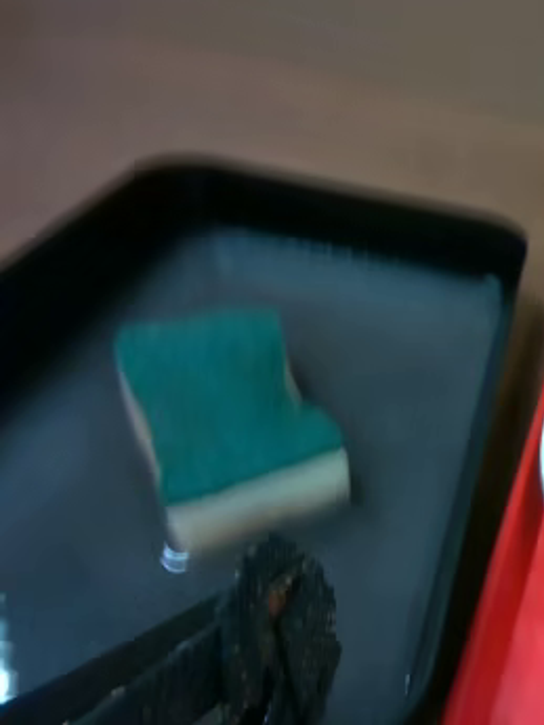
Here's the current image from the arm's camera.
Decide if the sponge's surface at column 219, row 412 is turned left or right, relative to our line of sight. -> Left.
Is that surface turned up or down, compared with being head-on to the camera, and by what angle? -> 44 degrees up.
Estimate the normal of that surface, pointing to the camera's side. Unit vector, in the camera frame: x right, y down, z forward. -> [-0.13, -0.72, -0.68]
